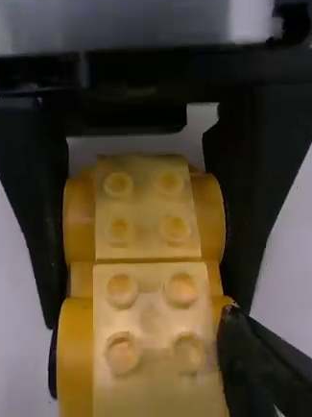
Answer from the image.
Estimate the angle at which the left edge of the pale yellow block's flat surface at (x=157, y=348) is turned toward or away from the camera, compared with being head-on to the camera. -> 5° toward the camera
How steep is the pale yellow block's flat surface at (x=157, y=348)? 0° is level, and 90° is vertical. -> 8°
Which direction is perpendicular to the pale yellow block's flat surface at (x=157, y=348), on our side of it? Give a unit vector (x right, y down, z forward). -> (0.07, -0.35, -0.94)
